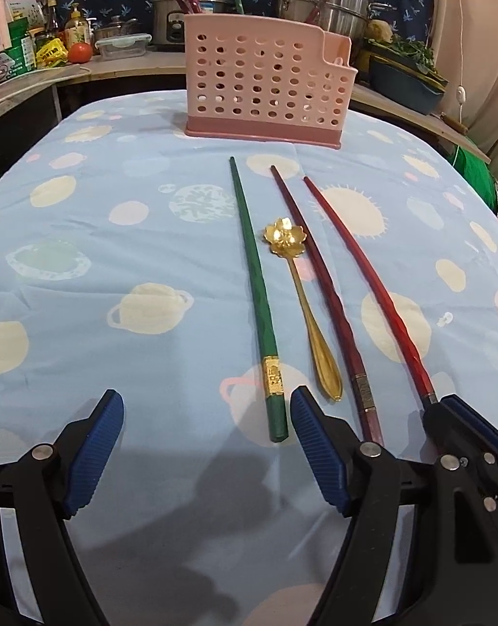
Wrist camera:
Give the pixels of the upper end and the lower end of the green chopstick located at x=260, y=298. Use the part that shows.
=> x=231, y=157 and x=280, y=442
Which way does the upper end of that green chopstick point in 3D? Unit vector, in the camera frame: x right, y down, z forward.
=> [-0.11, -0.83, 0.55]
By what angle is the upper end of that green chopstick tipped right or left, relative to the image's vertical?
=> 10 degrees left
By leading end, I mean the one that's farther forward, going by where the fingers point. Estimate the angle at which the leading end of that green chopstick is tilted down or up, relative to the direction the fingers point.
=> 40 degrees up
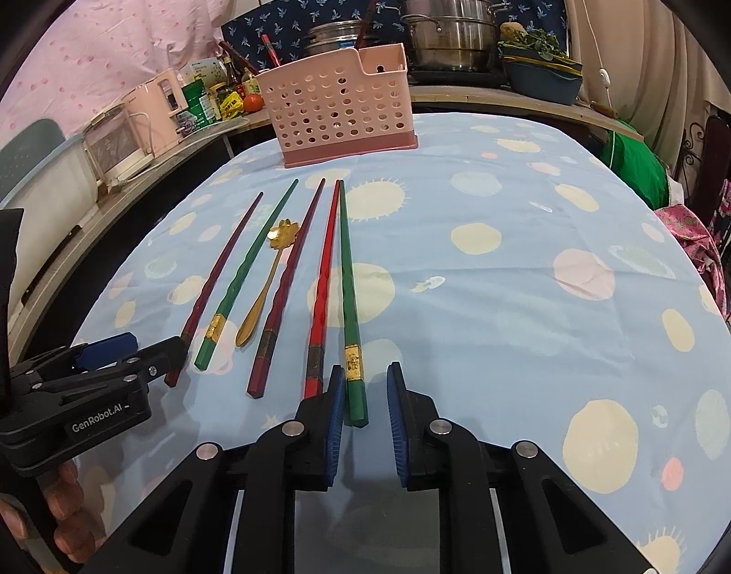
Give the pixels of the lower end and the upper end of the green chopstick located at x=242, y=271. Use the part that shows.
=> x=198, y=369 and x=297, y=179
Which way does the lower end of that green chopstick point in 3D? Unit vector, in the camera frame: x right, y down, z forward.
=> [-0.08, 0.72, -0.69]
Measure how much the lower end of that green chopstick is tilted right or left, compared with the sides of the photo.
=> 27 degrees left
